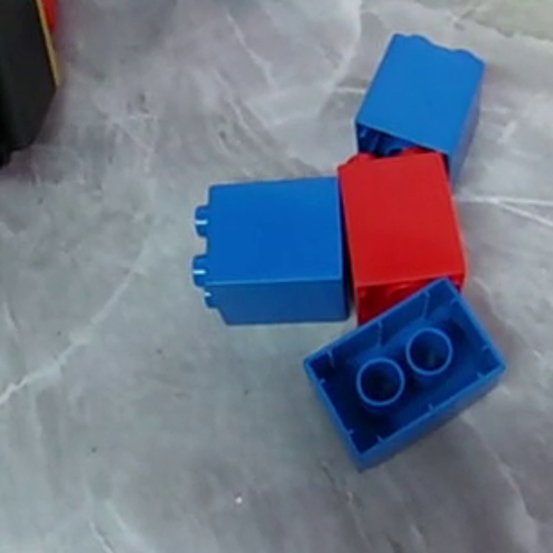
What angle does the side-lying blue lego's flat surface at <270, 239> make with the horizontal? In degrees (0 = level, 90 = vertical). 0 degrees
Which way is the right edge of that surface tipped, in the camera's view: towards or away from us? towards
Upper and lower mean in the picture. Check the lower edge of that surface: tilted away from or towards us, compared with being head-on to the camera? towards
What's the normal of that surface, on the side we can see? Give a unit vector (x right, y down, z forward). (-0.13, -0.41, -0.90)
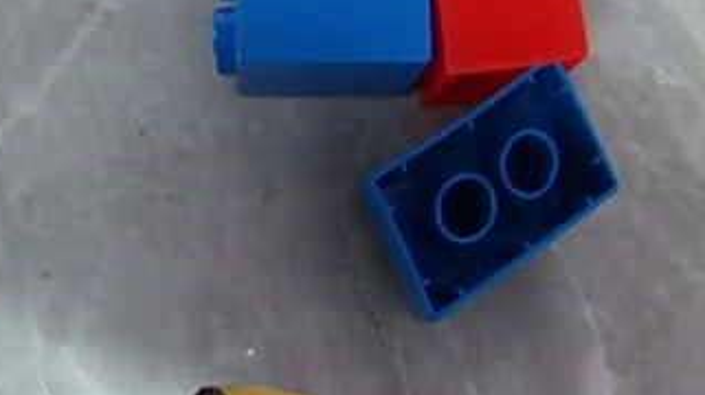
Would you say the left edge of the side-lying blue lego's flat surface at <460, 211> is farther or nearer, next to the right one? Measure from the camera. nearer
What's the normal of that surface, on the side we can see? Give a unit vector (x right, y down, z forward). (0.08, -0.06, -1.00)
